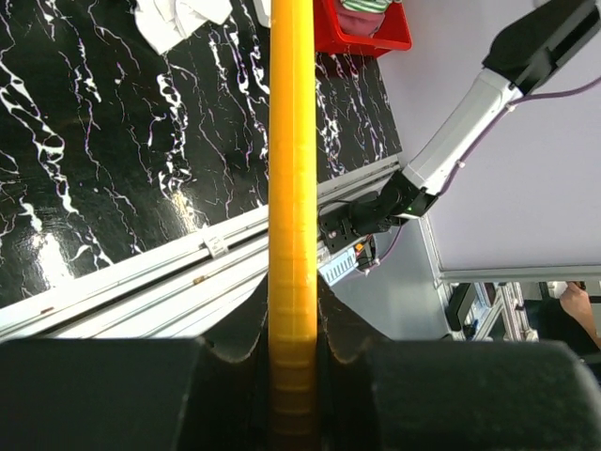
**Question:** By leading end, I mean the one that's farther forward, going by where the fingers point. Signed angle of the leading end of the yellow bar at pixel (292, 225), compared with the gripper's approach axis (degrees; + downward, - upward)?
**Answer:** -37

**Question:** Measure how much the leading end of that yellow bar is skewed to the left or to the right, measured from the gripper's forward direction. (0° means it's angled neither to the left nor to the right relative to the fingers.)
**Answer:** 1° to the left

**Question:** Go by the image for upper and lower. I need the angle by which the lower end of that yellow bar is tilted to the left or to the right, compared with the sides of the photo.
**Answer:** 0°

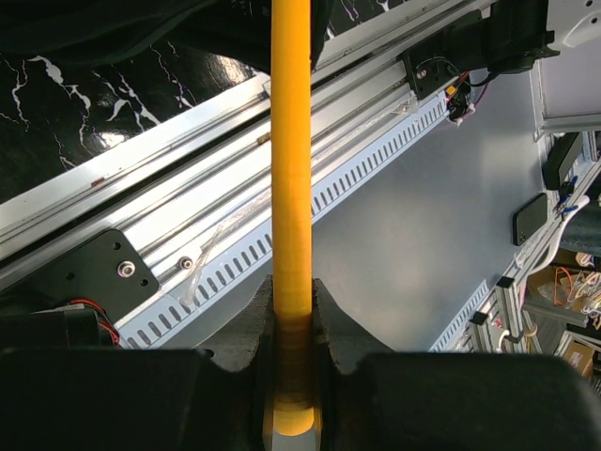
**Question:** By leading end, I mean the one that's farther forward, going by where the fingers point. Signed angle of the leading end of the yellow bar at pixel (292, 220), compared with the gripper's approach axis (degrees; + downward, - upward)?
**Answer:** -47

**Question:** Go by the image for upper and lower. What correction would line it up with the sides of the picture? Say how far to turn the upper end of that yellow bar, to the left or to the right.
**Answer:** 0°

